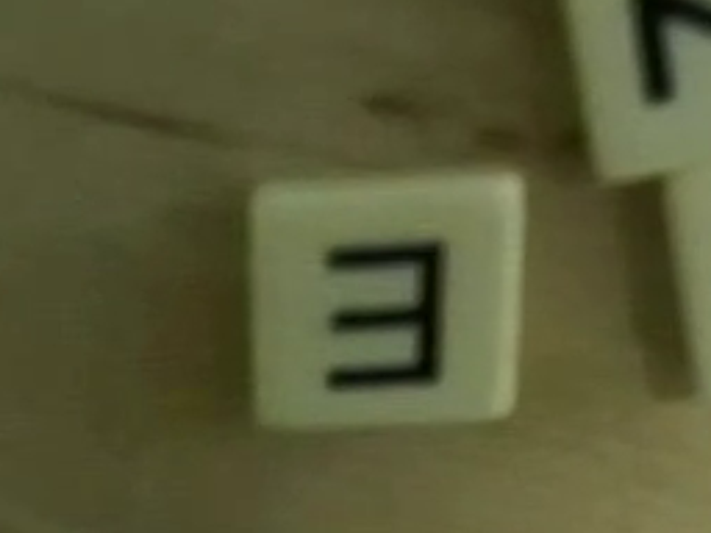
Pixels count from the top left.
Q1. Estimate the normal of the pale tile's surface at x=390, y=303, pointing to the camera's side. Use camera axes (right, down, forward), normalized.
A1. (0.09, 0.35, -0.93)

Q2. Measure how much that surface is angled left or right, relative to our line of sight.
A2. 6 degrees right

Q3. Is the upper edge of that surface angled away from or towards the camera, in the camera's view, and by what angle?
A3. 22 degrees towards

